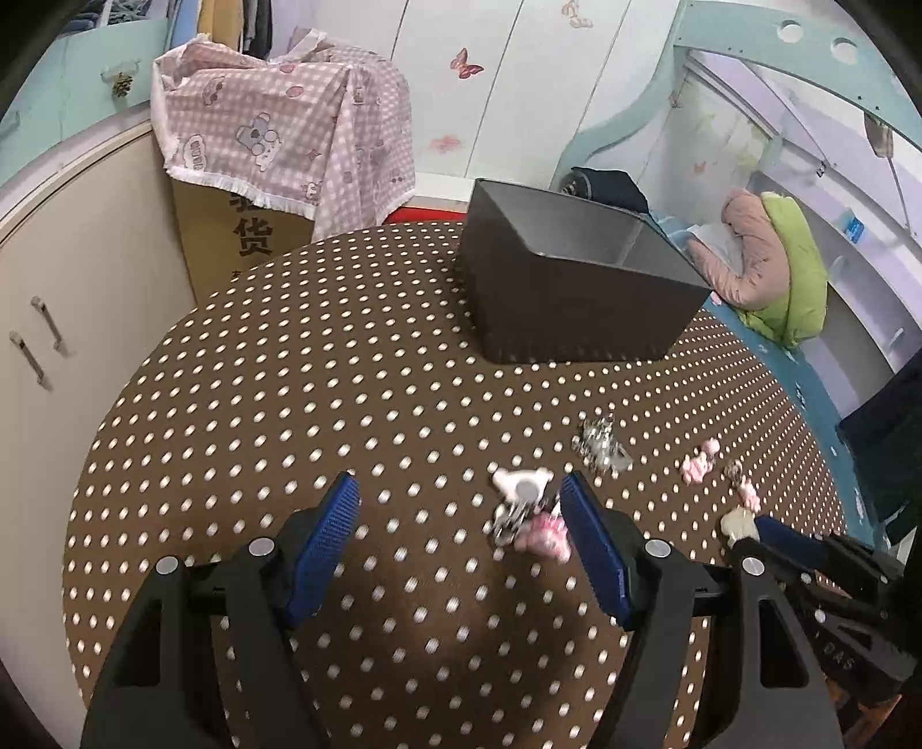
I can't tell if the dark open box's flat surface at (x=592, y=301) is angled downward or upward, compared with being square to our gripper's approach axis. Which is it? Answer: Downward
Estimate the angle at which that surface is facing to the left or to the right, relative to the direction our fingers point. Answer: To the right by 16°
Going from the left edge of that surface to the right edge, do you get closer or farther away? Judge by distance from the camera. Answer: Farther away
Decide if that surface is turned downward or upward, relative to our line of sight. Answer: Downward
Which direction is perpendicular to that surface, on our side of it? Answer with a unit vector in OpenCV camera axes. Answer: (0.22, 0.77, -0.60)
